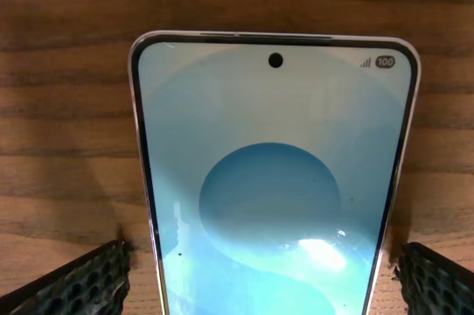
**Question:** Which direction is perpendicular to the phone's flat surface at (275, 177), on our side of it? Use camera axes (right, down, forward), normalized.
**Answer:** [-0.06, 0.33, -0.94]

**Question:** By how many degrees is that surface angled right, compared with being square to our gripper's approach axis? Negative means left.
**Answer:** 2

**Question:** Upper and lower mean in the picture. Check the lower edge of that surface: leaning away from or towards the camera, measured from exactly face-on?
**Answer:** Away.

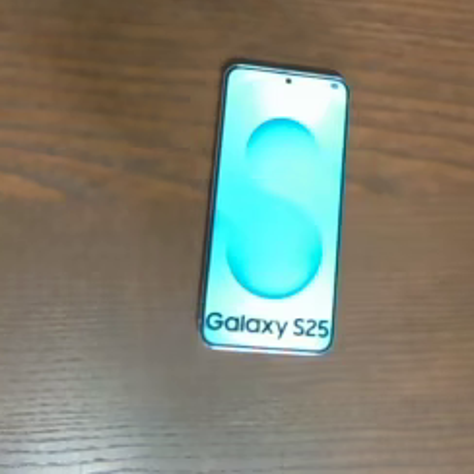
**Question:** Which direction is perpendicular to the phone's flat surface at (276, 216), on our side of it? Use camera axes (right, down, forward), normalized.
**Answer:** [0.13, 0.01, -0.99]

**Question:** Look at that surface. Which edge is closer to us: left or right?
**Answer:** Left.

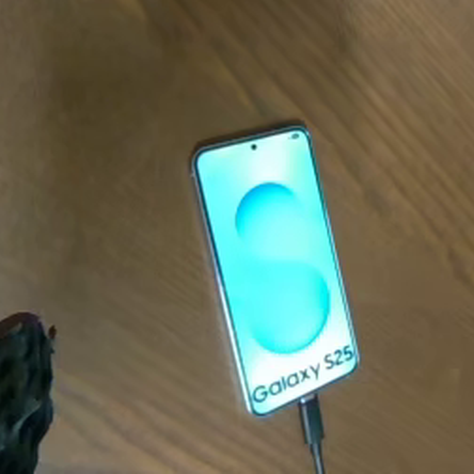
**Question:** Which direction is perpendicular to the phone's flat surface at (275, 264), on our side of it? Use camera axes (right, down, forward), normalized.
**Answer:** [0.37, 0.08, -0.93]

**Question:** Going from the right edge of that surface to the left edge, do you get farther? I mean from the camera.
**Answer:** No.

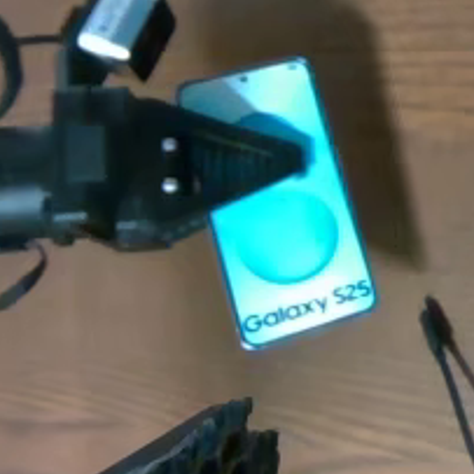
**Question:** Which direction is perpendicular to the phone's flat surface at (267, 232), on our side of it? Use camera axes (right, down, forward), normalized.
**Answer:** [-0.16, -0.13, -0.98]

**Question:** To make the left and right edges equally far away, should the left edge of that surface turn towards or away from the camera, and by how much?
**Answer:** Turn it towards the camera by 7 degrees.

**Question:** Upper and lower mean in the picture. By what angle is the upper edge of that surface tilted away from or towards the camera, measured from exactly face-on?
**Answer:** Away by 8 degrees.

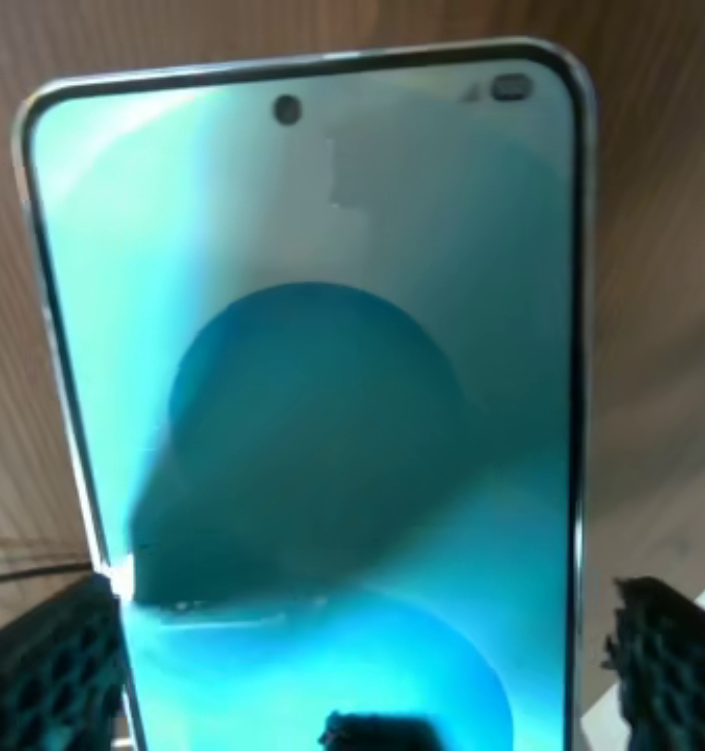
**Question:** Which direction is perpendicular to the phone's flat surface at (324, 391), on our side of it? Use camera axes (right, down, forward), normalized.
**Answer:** [-0.11, 0.28, -0.95]

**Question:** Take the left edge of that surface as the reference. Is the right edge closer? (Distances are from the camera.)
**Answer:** Yes.

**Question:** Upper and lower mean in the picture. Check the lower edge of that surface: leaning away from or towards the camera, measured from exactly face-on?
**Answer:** Away.

